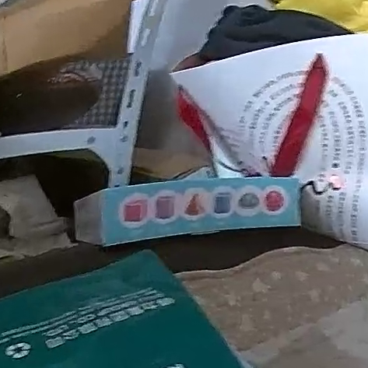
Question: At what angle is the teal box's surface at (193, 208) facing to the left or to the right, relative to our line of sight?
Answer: 19 degrees right.

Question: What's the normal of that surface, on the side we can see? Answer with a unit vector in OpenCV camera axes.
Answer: [0.31, -0.02, -0.95]

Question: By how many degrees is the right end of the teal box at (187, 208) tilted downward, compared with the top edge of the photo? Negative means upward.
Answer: -5

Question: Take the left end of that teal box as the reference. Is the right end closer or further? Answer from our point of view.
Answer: Further.

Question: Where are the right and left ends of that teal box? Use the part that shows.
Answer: (300, 203) and (75, 224)

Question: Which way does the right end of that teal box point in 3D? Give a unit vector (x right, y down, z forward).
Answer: [0.95, -0.03, 0.31]

